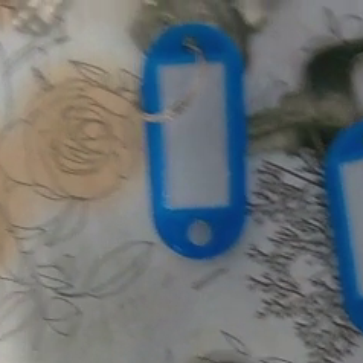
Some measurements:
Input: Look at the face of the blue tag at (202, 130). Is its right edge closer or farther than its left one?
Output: closer
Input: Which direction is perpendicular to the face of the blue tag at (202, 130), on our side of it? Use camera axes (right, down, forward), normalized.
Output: (-0.19, 0.03, -0.98)
